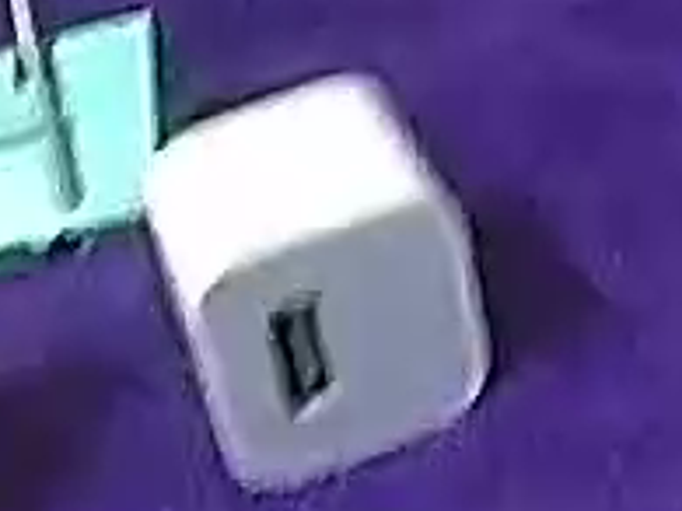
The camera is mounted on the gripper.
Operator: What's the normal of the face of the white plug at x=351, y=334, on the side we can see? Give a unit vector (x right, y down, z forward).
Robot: (0.18, 0.42, -0.89)
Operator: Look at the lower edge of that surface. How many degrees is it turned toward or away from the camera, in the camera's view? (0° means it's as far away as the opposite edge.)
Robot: 27° away from the camera.
